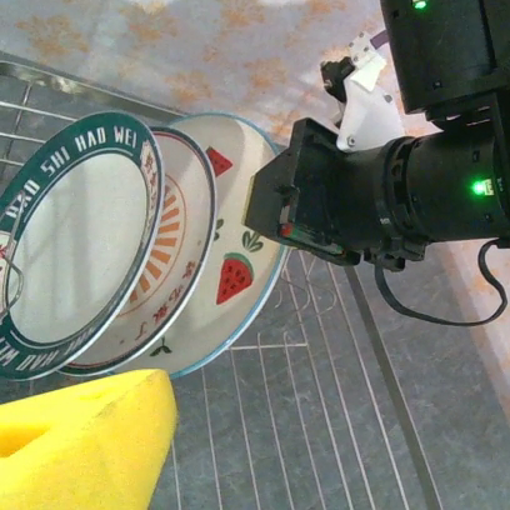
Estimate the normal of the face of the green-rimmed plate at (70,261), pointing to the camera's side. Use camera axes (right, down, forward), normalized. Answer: [-0.55, -0.32, -0.77]
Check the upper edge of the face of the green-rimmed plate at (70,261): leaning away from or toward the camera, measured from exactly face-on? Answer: away
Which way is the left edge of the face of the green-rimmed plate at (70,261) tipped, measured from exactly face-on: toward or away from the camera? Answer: away
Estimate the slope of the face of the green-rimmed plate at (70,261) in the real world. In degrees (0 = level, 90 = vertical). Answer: 65°
